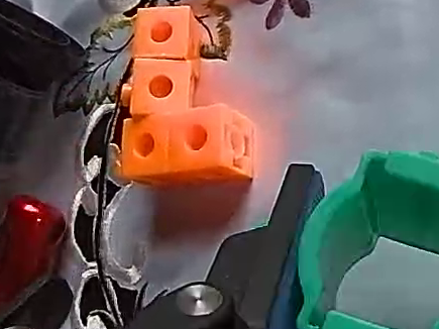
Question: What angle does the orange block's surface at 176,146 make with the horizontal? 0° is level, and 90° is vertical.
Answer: 8°.

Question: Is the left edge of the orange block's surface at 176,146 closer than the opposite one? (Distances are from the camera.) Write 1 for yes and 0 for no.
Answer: 0

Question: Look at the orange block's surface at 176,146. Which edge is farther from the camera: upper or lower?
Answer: The upper edge.

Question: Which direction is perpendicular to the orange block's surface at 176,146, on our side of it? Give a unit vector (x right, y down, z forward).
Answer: [-0.48, -0.20, -0.85]

